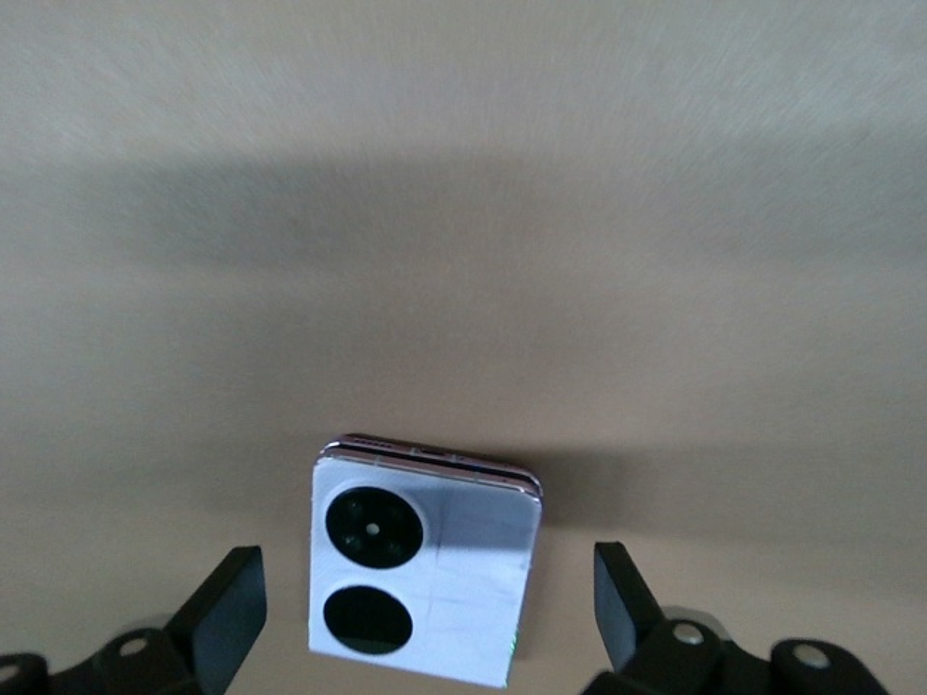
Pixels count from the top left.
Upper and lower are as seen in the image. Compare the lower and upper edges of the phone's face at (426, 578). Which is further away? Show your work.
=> Normal (right, down, forward): (-0.10, 0.35, -0.93)
Result: the lower edge
